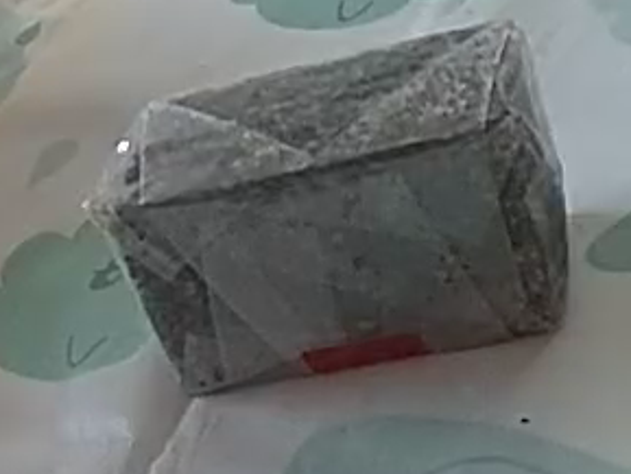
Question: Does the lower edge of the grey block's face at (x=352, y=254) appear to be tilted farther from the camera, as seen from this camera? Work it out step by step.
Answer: Normal (right, down, forward): (-0.18, 0.63, -0.75)
Result: Yes

